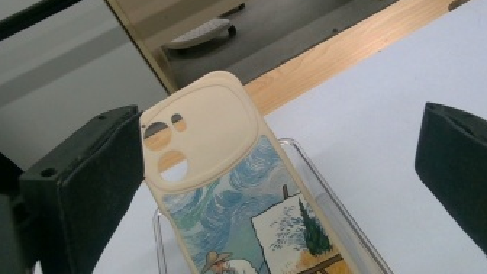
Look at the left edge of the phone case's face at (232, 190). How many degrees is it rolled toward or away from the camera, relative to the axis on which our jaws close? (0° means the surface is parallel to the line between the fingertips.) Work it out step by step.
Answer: Normal (right, down, forward): [-0.06, -0.13, -0.99]
Line between the fingertips: [1.00, 0.00, -0.01]
Result: away by 3°
